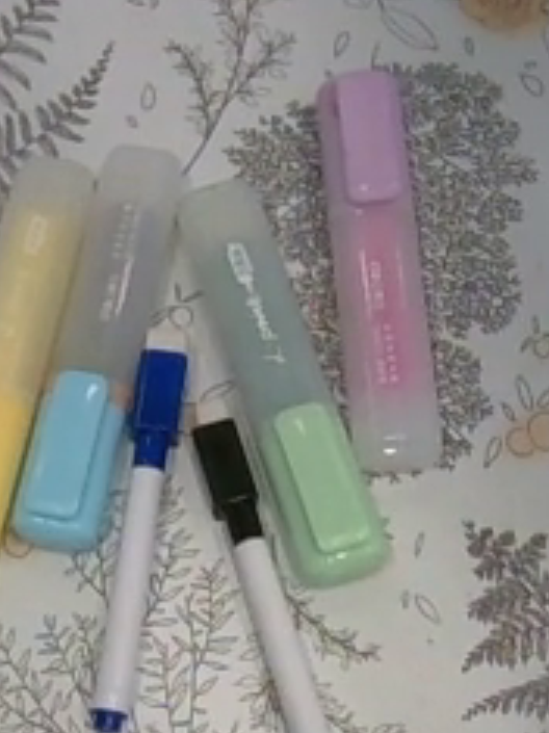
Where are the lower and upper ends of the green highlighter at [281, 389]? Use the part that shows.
[347, 582] and [210, 184]
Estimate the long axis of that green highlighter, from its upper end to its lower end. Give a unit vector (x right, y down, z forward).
x=0.30, y=0.82, z=-0.49
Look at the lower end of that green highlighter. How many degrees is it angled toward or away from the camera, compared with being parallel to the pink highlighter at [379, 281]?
toward by 4 deg
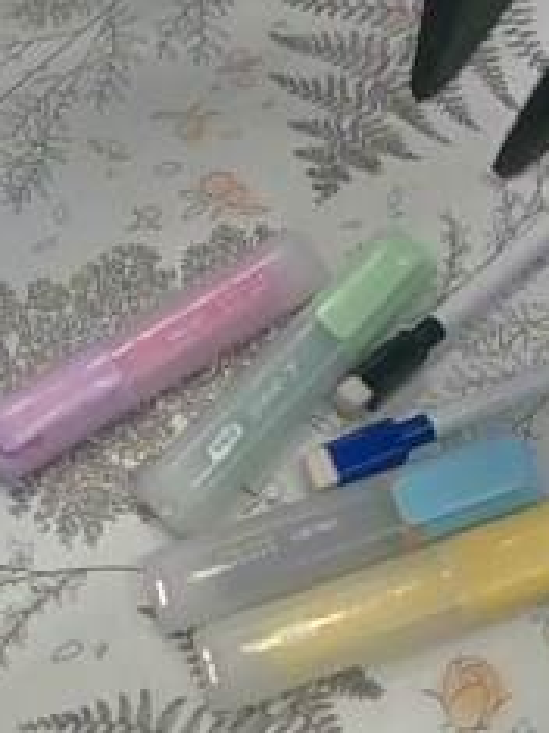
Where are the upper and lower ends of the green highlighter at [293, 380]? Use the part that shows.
[420, 242] and [160, 522]
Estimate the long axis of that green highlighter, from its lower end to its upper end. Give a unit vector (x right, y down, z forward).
x=0.67, y=-0.71, z=0.23
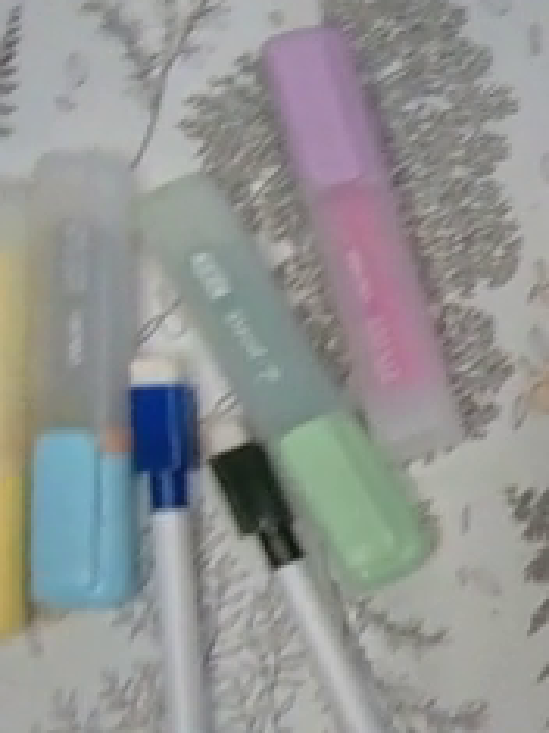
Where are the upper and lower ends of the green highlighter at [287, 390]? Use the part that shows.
[168, 185] and [396, 578]
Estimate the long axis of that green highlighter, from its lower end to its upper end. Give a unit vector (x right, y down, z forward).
x=-0.43, y=-0.85, z=0.31
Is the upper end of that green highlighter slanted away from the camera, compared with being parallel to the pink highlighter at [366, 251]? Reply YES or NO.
YES
